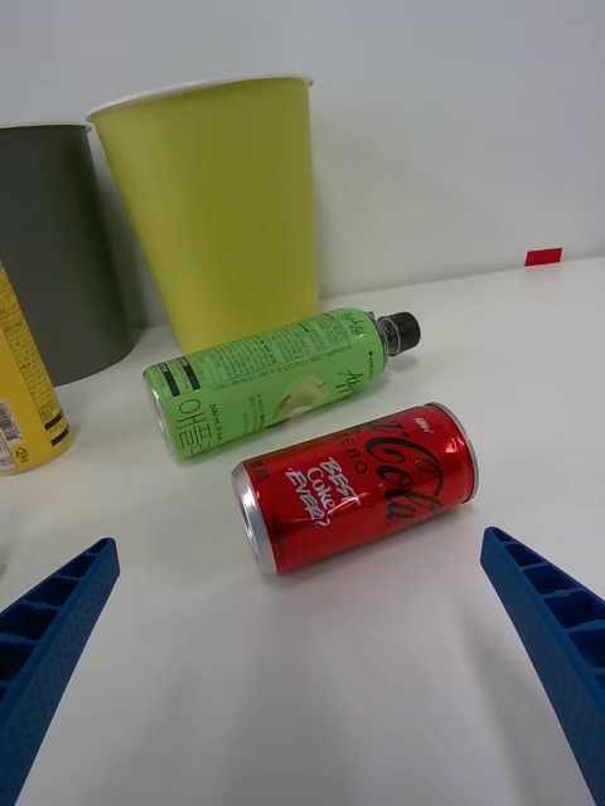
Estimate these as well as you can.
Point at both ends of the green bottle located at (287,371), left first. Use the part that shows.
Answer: (158,421) and (417,322)
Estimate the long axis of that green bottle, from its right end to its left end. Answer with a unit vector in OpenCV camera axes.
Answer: x=-0.87, y=0.36, z=-0.35
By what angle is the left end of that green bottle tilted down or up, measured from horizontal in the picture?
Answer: Down by 21°.
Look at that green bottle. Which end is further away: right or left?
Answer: Right.
